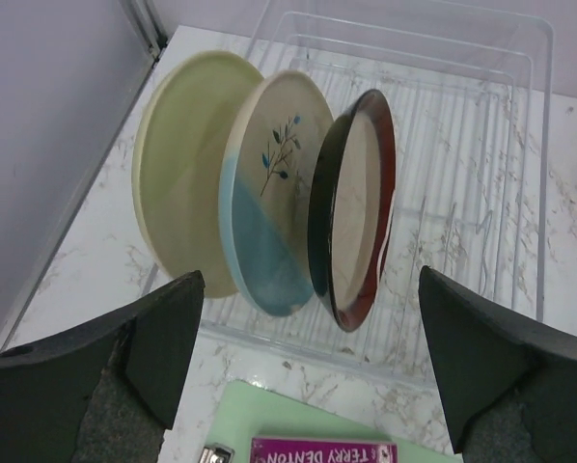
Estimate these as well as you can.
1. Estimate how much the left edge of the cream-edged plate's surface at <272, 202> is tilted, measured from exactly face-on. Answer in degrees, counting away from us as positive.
-61
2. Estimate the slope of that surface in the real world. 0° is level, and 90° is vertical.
72 degrees.
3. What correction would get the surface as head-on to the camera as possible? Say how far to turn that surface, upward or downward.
Turn it 4 degrees upward.
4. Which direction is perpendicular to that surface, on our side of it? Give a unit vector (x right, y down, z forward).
(0.90, 0.07, -0.44)
